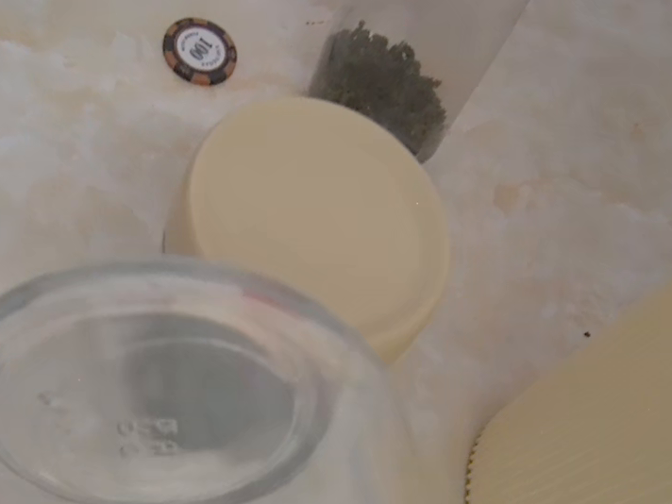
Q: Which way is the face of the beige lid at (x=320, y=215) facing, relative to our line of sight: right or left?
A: right
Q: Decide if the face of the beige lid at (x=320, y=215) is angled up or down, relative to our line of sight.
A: up
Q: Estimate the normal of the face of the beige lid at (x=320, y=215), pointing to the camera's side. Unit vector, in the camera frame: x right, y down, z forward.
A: x=0.39, y=-0.55, z=-0.74
